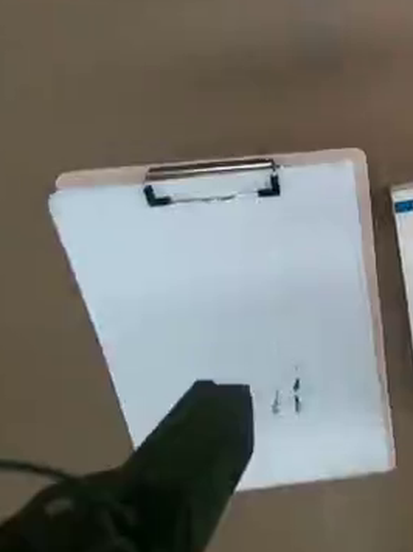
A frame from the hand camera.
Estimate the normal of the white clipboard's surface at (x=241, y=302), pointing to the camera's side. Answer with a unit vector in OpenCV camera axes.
[-0.21, 0.48, -0.85]

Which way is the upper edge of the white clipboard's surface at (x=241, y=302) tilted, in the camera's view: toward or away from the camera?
Toward.

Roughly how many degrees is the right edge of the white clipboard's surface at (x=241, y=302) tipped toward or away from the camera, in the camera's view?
Toward by 11°.

